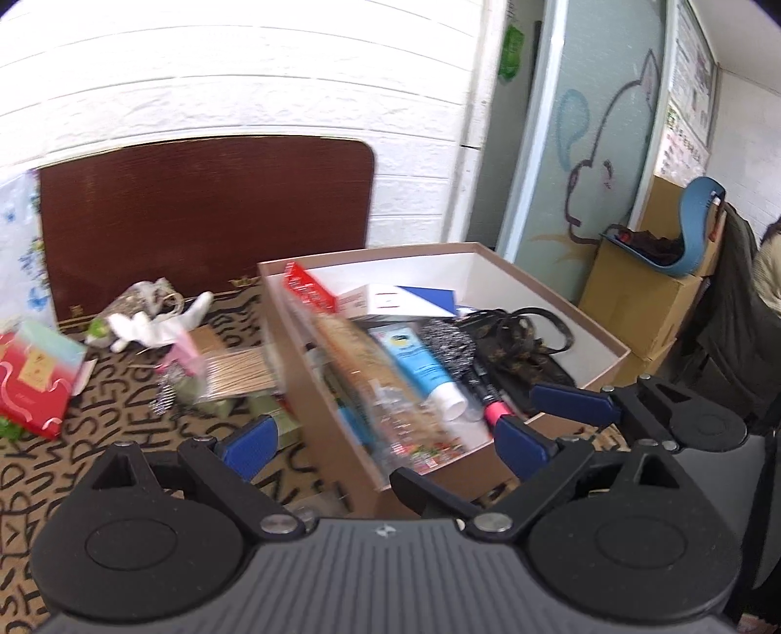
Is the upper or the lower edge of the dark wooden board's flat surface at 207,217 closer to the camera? Upper
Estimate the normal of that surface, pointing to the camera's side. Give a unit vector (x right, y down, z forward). [0.50, 0.49, -0.72]
